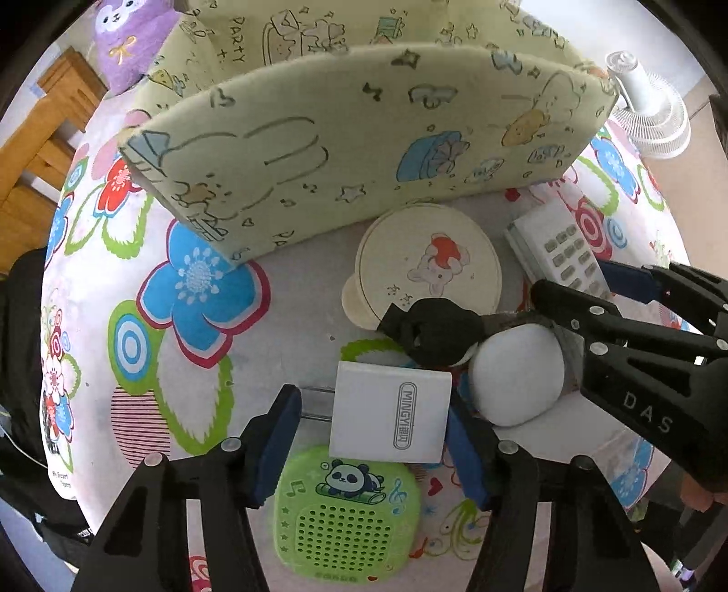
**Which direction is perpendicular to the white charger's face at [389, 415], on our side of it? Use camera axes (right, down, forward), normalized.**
(0.03, -0.22, -0.98)

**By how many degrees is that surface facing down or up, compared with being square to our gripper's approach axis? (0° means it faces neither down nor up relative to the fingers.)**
Up by 23 degrees.

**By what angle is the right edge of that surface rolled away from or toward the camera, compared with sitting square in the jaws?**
Away from the camera by 2 degrees.

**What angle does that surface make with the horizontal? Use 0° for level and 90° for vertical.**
0 degrees.

